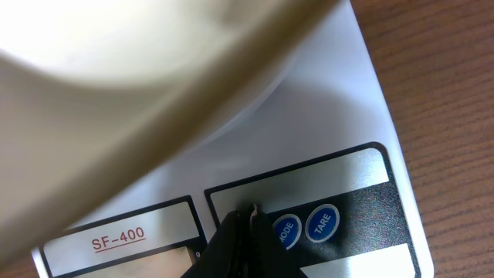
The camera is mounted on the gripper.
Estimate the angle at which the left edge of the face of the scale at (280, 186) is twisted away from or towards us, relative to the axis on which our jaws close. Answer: Away from us by 5 degrees
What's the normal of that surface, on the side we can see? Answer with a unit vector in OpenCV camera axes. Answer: (-0.09, 0.06, -0.99)
